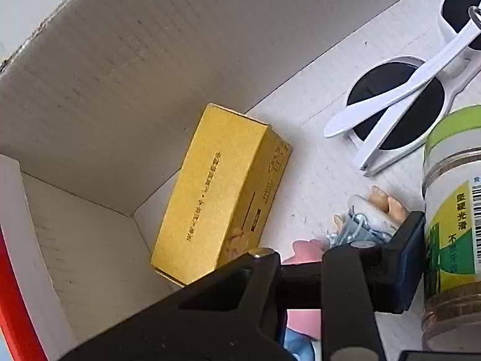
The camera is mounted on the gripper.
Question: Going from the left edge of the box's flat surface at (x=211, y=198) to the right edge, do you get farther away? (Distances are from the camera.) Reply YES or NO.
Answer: NO

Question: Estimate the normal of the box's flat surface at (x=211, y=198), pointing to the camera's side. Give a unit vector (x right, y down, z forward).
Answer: [-0.37, -0.20, -0.91]

